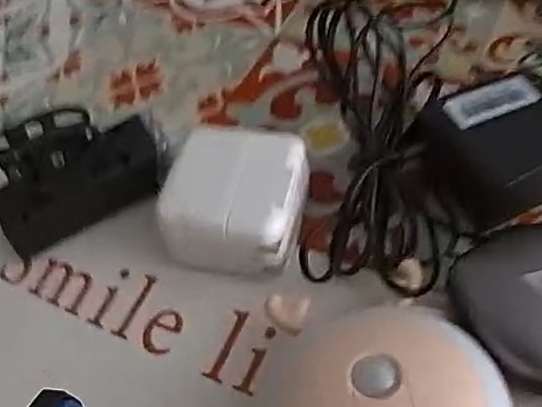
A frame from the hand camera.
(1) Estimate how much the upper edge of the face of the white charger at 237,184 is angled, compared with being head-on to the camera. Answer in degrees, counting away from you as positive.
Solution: 38
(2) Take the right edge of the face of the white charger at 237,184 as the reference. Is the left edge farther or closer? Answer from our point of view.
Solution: farther
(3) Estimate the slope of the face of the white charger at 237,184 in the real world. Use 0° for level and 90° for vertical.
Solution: 1 degree
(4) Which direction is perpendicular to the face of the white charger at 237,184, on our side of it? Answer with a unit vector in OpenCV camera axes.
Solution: (-0.10, -0.58, -0.81)
